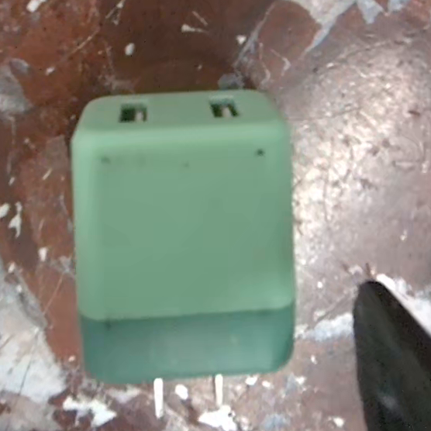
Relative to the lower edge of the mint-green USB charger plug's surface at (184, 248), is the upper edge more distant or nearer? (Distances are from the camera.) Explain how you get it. Normal (right, down, forward): x=0.12, y=0.45, z=-0.89
Result: Nearer.
